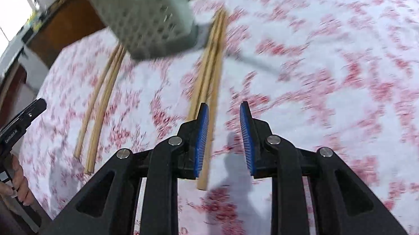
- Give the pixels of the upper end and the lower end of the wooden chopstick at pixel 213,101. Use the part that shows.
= 225,11 and 203,190
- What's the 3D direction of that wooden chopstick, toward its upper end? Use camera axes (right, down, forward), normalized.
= [0.12, -0.92, 0.37]
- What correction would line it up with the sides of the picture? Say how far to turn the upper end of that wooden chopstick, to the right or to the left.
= turn it left by 7°
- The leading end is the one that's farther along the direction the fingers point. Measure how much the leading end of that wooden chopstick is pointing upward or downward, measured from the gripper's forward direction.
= up by 35°
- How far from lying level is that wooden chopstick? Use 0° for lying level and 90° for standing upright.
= 0°
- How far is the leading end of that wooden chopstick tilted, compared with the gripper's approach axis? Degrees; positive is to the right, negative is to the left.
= 5
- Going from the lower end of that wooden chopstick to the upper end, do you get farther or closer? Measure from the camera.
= farther
